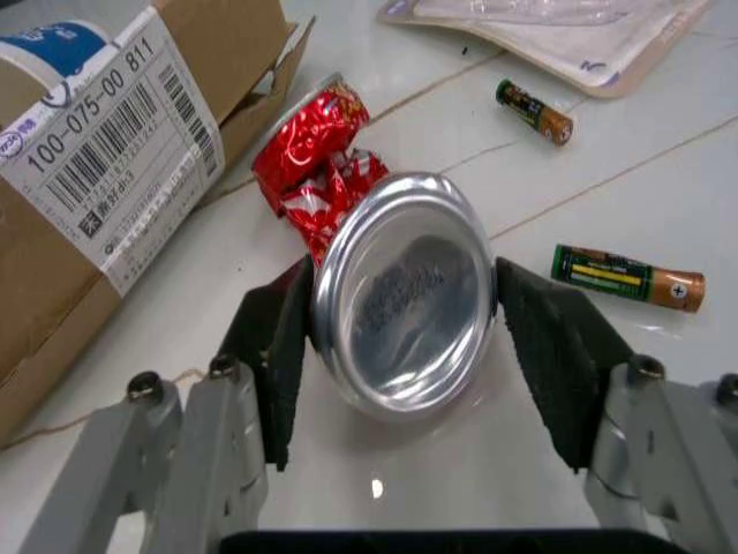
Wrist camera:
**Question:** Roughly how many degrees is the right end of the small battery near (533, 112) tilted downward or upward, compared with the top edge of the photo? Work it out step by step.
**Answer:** Ends: right (569, 138); left (498, 86)
Result: 36 deg down.

